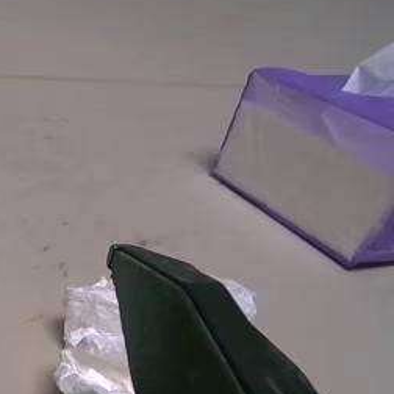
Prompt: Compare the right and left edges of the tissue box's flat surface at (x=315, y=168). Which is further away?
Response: the left edge

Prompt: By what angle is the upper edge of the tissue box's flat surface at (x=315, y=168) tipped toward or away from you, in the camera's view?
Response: toward me by 2 deg

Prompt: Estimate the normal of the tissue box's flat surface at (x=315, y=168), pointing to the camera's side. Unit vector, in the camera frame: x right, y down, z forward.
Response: (-0.74, 0.05, -0.67)

